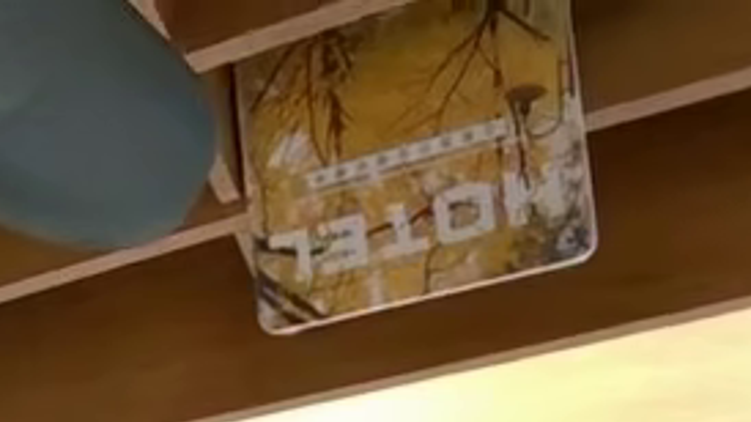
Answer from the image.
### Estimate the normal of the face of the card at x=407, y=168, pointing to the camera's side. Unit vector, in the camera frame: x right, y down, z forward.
x=-0.32, y=-0.36, z=-0.88

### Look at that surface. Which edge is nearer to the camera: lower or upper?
the lower edge

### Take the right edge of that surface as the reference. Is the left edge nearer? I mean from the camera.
no

